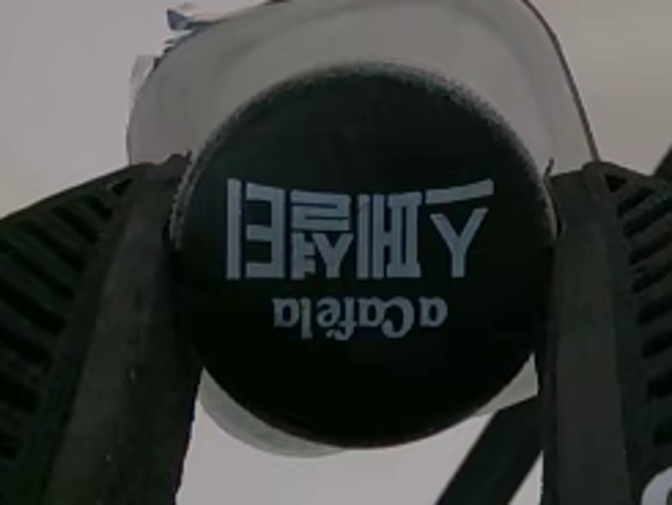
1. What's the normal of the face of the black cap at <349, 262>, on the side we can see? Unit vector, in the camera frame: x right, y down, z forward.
[-0.09, 0.17, -0.98]
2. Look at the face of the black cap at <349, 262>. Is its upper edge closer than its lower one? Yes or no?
yes
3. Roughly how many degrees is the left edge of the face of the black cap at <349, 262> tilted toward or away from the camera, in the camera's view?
5° away from the camera
